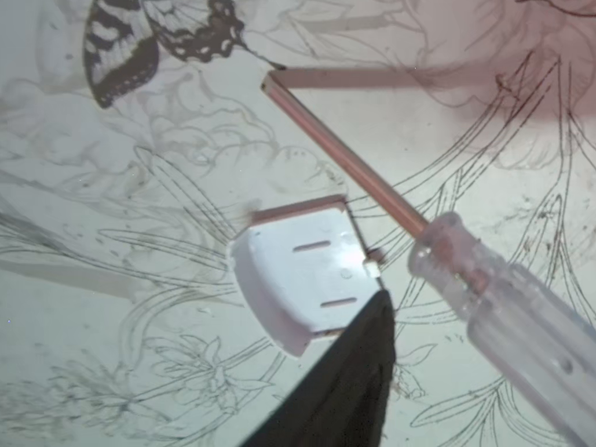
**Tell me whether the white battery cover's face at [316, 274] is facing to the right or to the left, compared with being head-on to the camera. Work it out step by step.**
Normal (right, down, forward): (-0.48, 0.57, -0.67)
Result: left

